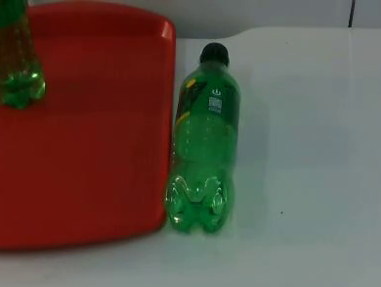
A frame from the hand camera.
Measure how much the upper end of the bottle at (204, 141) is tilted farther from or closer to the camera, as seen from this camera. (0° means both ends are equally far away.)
45° farther
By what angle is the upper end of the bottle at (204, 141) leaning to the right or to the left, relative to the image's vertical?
6° right
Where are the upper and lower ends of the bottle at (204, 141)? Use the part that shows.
(215, 43) and (195, 232)
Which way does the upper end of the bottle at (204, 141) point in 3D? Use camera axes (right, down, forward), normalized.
[0.09, -0.72, 0.69]
